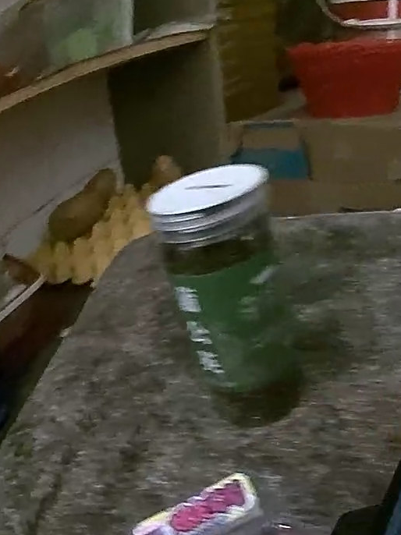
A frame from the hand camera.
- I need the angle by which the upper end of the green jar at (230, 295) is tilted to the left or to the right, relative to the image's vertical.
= 17° left
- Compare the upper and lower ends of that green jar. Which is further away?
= Lower
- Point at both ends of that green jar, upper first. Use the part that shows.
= (198, 171) and (272, 416)
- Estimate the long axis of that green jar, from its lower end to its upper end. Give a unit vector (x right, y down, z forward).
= x=-0.30, y=-0.88, z=-0.36
